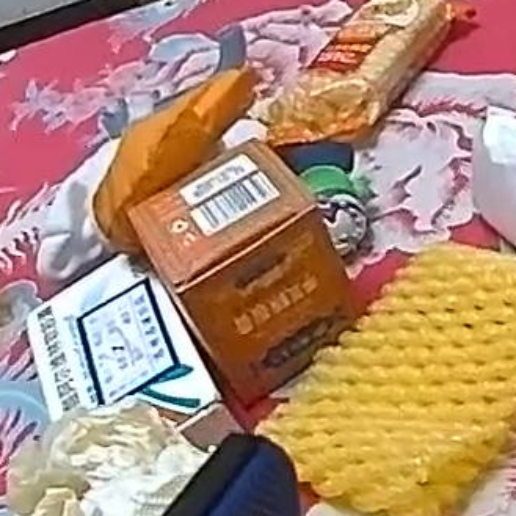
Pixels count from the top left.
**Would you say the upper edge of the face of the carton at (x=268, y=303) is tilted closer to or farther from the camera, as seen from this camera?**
Closer

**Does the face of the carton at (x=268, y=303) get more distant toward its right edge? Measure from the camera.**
Yep

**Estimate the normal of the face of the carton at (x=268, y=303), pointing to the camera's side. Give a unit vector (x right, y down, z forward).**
[0.39, 0.47, -0.79]

